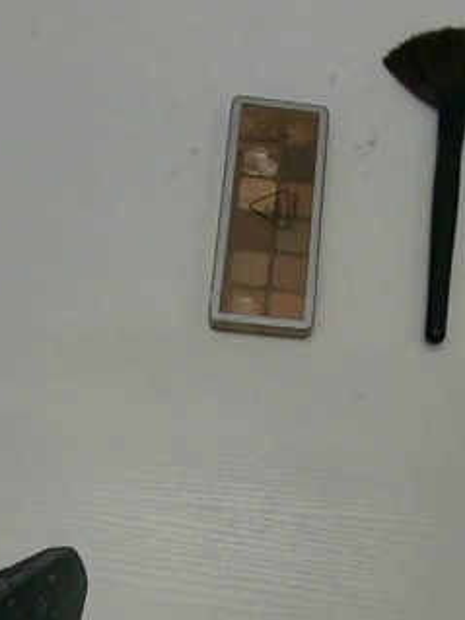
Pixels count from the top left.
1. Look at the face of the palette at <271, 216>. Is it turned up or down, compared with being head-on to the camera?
up
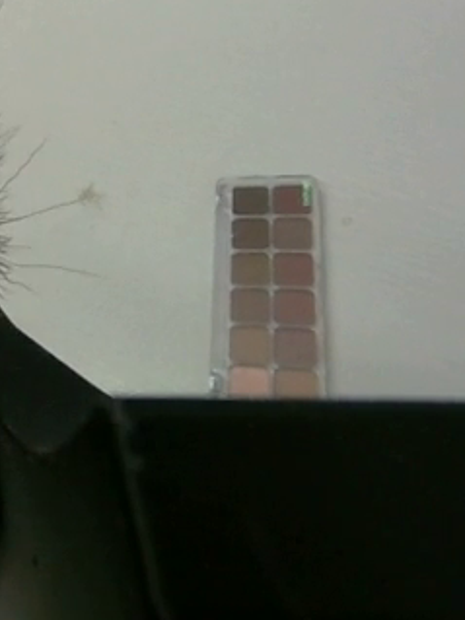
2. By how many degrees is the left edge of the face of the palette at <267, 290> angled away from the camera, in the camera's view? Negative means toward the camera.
4
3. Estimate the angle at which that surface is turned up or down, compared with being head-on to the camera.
23 deg up
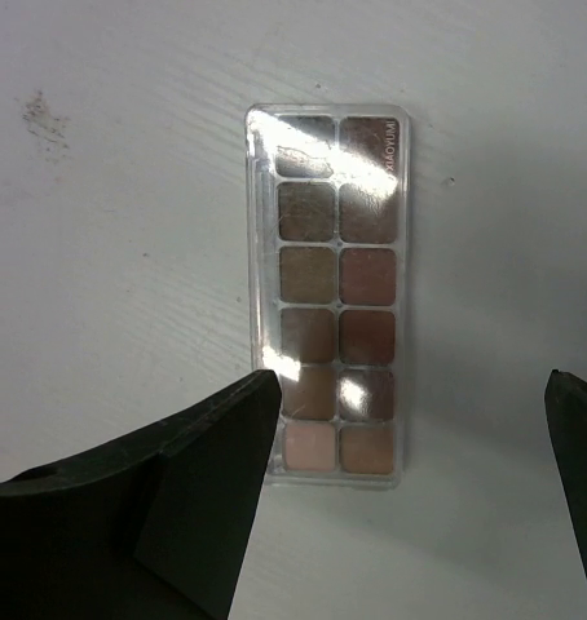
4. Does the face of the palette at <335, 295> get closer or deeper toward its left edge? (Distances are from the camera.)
deeper
